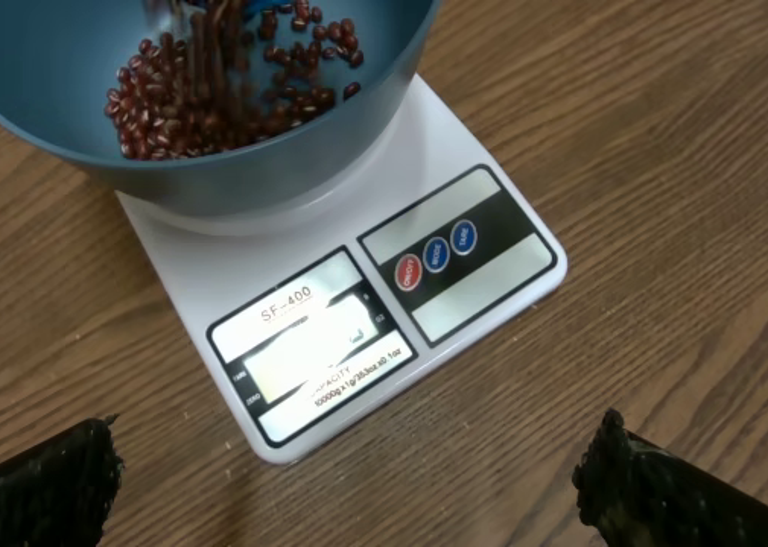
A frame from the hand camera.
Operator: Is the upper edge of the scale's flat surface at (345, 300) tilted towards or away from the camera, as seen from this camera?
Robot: Away from the camera.
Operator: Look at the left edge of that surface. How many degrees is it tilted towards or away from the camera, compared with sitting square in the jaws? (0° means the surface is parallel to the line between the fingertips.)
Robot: 0 degrees.
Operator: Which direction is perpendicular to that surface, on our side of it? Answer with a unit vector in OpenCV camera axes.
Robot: (0.05, -0.29, -0.96)
